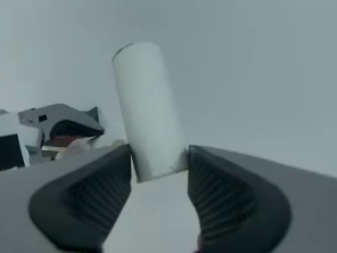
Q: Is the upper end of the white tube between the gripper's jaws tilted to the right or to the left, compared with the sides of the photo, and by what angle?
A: to the left by 13°
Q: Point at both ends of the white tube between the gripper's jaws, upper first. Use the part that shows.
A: (134, 43) and (165, 176)
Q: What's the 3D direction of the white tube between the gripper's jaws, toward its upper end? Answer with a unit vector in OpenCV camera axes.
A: [-0.25, -0.97, -0.02]
